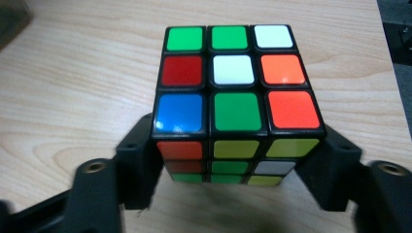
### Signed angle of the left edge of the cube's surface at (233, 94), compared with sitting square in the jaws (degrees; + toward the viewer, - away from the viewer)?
-2

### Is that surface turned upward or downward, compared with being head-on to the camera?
up

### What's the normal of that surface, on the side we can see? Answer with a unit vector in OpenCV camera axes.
[-0.02, -0.48, -0.88]

